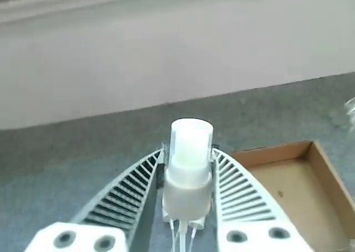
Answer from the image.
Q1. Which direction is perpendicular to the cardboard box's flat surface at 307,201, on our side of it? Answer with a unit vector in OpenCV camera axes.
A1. x=-0.16, y=-0.66, z=-0.73

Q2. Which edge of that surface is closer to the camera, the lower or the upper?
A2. Lower.

